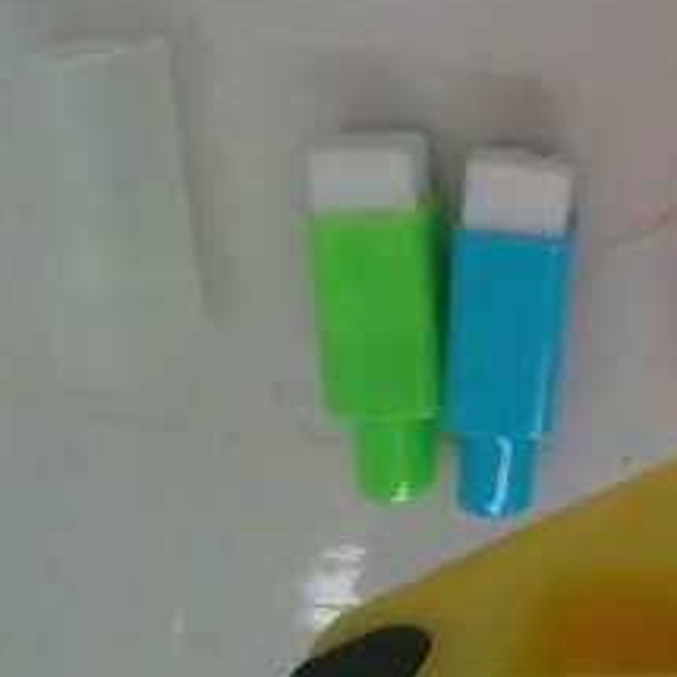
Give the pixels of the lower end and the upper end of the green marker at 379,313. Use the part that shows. 396,502 and 364,133
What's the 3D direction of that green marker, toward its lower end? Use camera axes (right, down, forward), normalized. (0.12, 0.89, 0.43)
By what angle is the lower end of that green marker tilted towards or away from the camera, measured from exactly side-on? Away by 25 deg
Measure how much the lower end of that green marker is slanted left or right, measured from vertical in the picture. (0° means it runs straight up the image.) Right by 5 deg
